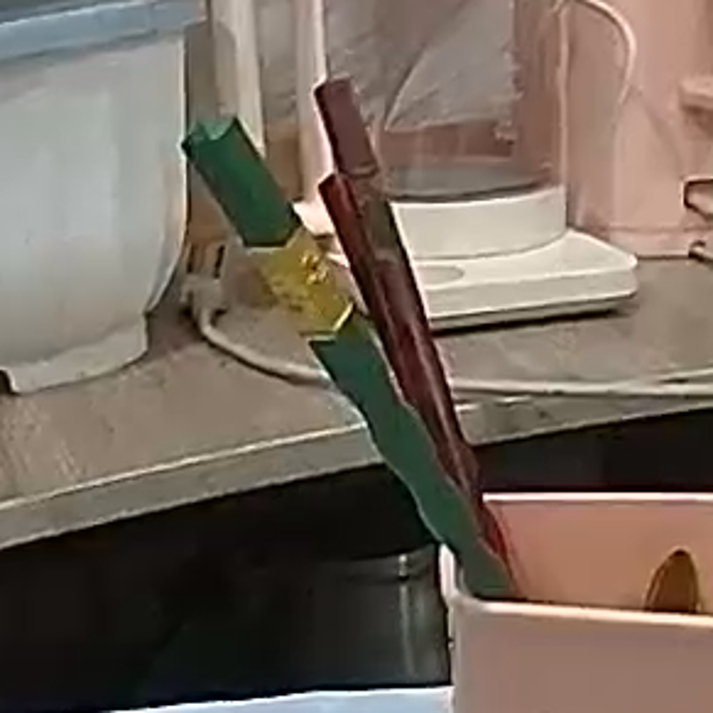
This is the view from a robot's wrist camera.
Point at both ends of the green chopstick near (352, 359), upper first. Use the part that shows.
(201, 119) and (500, 605)
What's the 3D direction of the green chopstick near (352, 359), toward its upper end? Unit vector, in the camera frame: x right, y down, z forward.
x=-0.42, y=-0.71, z=-0.57
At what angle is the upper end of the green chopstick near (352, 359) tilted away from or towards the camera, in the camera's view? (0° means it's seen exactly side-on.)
Towards the camera by 36 degrees.
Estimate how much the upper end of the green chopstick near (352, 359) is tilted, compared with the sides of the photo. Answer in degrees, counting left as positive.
32
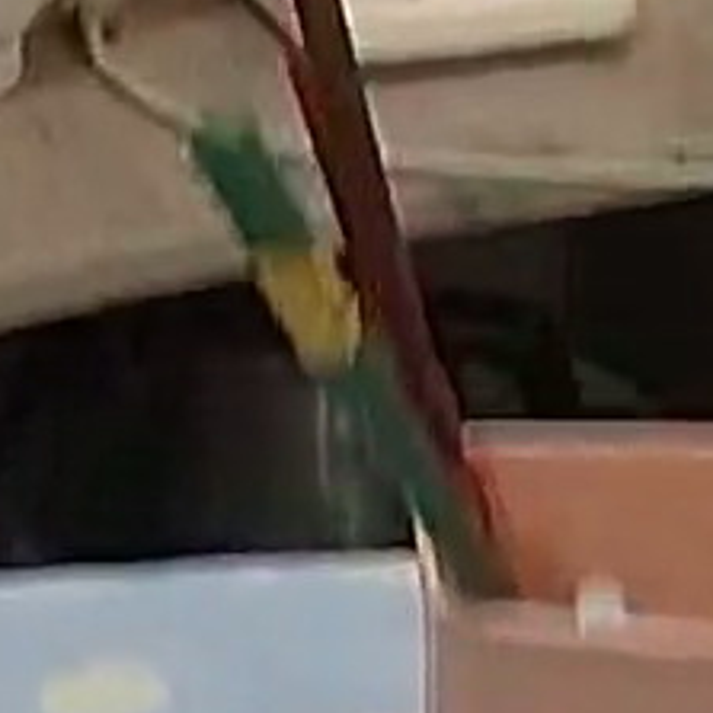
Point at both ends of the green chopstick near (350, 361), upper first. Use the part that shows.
(205, 120) and (499, 602)
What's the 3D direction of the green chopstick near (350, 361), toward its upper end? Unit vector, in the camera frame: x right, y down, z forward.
x=-0.37, y=-0.60, z=-0.71
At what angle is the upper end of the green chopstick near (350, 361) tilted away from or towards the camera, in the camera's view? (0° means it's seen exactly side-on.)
Towards the camera by 47 degrees.
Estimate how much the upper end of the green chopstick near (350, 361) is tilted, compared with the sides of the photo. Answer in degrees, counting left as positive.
31
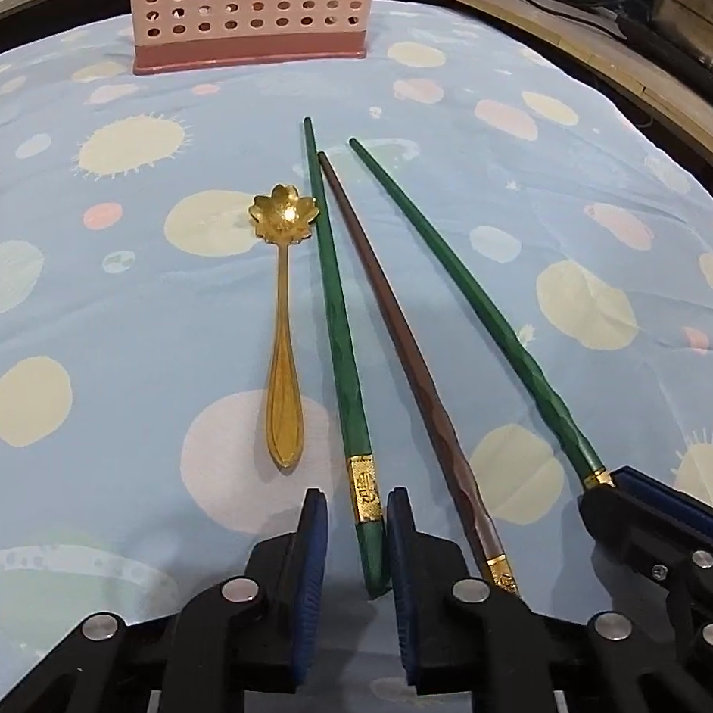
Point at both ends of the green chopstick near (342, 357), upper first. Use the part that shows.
(307, 117) and (380, 596)
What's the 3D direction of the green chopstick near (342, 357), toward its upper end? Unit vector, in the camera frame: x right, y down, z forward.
x=-0.14, y=-0.83, z=0.53
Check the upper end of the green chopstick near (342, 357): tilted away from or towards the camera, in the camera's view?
Away from the camera.
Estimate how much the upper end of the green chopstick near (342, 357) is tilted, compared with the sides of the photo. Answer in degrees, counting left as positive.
9
